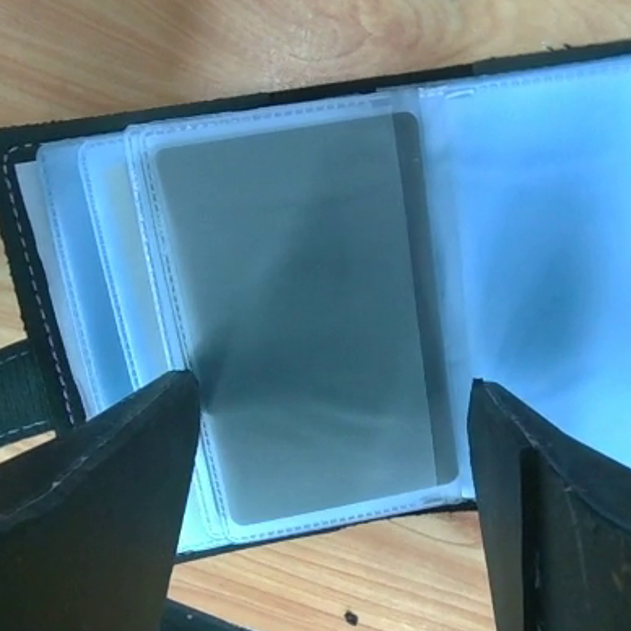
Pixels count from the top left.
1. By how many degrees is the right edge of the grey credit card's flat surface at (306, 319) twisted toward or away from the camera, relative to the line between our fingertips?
7 degrees away.
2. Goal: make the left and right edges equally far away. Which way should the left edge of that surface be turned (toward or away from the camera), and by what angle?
Turn it 2 degrees away from the camera.
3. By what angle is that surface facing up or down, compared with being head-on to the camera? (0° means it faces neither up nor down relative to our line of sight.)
16 degrees down.
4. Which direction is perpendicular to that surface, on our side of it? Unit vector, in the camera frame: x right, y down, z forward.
[0.04, 0.27, -0.96]
